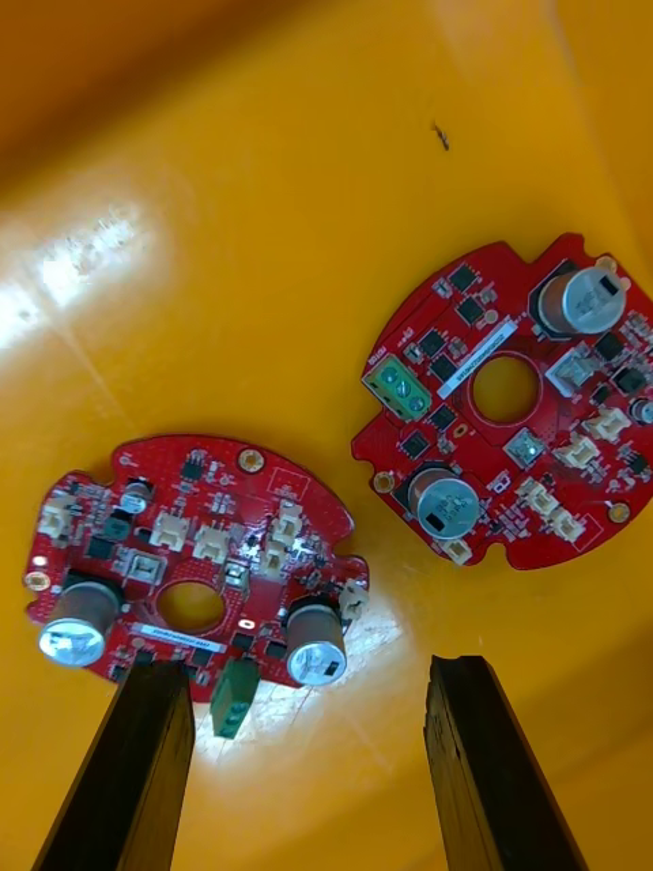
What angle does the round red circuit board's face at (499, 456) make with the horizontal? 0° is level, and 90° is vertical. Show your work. Normal (right, down, forward): [0.02, 0.14, -0.99]
Up: [0.15, 0.26, -0.95]
Result: 10 deg
